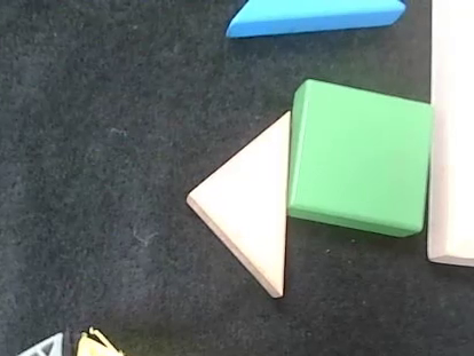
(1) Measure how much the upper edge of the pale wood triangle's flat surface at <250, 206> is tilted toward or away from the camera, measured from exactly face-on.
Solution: 11° away
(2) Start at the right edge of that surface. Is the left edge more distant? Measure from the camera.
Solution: nope
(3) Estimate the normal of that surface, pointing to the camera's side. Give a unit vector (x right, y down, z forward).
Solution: (0.27, -0.24, -0.93)
